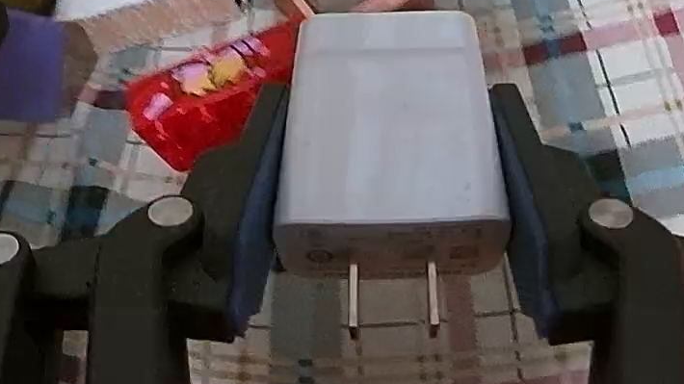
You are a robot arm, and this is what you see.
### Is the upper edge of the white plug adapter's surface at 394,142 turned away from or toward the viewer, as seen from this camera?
Away.

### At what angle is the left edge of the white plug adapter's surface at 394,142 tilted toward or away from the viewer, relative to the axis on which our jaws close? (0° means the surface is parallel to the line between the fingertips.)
0°.

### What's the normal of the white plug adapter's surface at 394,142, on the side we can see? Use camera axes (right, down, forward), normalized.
x=-0.05, y=-0.52, z=-0.85

